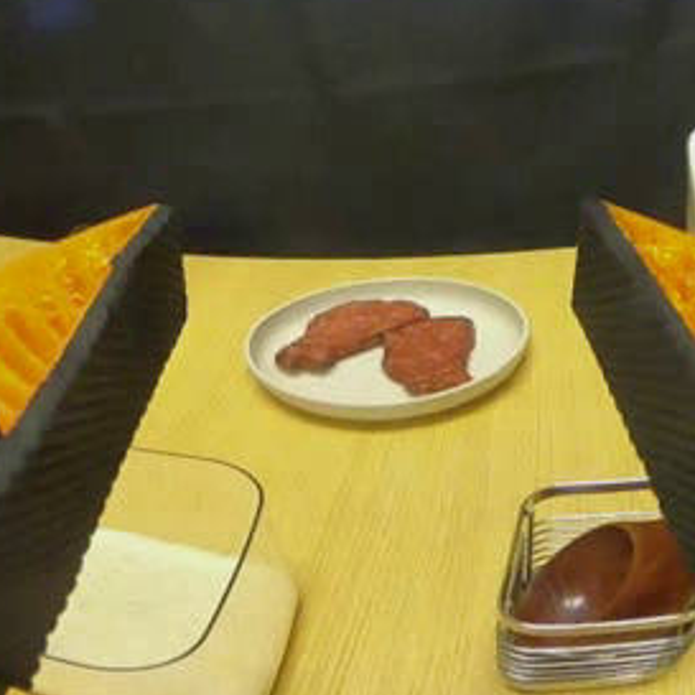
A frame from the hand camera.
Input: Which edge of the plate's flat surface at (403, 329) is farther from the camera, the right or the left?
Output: left
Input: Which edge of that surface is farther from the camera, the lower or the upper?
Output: upper
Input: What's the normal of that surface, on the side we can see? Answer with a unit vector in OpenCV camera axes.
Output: x=-0.15, y=-0.81, z=-0.57
